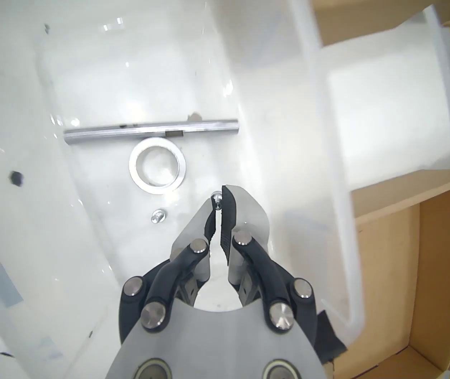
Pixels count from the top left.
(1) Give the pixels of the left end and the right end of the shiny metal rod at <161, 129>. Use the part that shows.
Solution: <63, 137> and <238, 125>
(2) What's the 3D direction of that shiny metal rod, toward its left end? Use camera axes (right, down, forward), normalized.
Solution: x=-0.99, y=0.09, z=-0.12
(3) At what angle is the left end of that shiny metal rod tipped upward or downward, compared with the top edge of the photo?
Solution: Down by 4°.
